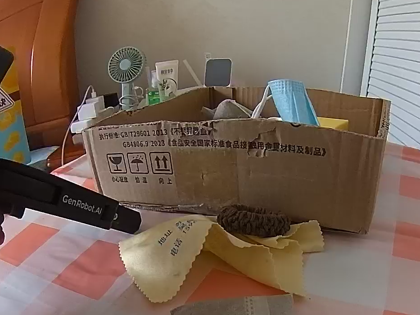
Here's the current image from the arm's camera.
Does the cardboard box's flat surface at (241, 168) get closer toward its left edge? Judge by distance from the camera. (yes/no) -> no
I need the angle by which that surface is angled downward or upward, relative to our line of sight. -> downward by 22°
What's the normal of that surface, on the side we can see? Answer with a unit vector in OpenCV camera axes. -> (-0.44, 0.33, -0.84)
